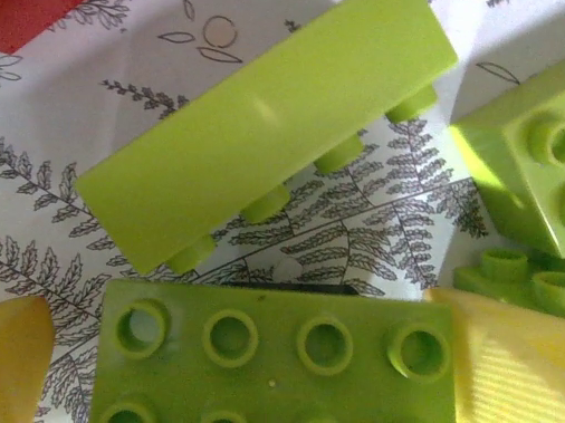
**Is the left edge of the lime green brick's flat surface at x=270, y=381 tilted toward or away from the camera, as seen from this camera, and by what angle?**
5 degrees toward the camera.

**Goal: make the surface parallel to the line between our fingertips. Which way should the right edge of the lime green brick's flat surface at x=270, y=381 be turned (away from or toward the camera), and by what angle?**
0 degrees.

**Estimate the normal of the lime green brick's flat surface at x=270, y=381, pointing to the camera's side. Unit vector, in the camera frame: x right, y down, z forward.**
x=0.11, y=-0.13, z=-0.99

